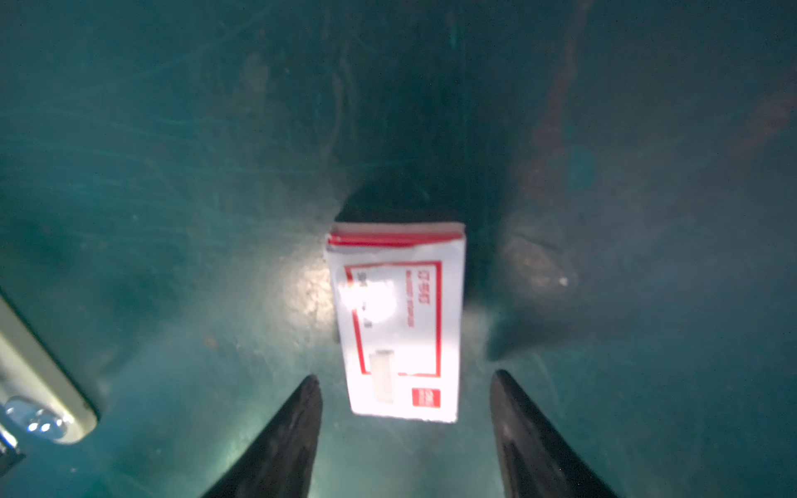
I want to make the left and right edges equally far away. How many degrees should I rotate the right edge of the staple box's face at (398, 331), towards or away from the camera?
turn it 7 degrees away from the camera
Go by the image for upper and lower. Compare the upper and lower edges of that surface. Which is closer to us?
the upper edge
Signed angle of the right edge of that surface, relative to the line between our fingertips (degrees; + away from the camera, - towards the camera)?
-6
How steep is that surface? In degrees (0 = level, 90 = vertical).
1 degree
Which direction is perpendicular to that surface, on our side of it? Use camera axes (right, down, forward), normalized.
(-0.09, 0.47, -0.88)
